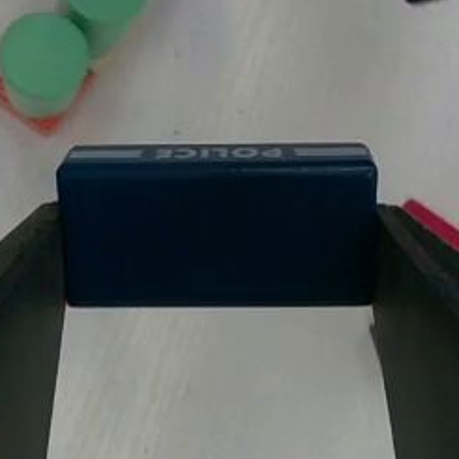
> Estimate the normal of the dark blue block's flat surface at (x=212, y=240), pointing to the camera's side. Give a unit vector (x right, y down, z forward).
x=-0.01, y=0.37, z=-0.93
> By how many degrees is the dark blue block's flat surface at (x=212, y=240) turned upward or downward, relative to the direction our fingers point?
Up by 37 degrees
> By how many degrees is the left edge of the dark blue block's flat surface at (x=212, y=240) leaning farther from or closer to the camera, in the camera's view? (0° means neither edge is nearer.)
Farther by 2 degrees
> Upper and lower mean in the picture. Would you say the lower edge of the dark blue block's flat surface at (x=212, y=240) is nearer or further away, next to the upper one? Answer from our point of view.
Further away
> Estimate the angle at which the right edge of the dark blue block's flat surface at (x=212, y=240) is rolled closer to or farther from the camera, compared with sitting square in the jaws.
0 degrees
